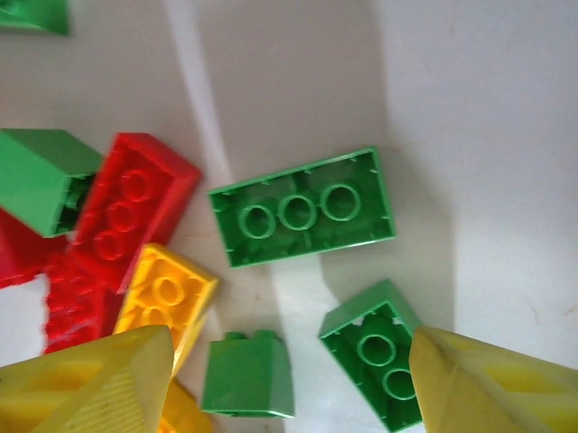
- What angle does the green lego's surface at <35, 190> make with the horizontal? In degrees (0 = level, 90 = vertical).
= 1 degree
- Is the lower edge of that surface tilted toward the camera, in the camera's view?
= no
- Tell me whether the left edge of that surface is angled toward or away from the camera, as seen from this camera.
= away from the camera
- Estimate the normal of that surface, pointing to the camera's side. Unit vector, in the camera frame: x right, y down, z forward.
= x=-0.25, y=0.21, z=-0.95
